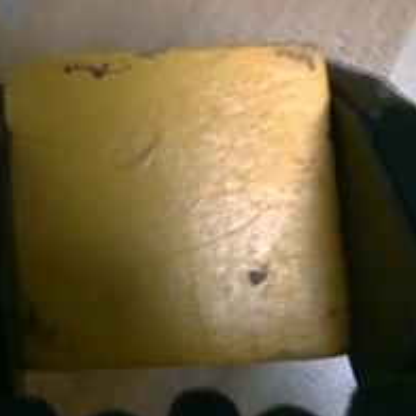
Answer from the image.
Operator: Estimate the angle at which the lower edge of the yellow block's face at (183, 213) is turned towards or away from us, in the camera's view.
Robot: Away by 2 degrees
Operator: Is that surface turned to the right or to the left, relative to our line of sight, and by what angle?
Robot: Right by 4 degrees
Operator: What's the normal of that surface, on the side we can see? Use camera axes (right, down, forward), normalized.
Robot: [0.10, 0.03, -0.99]
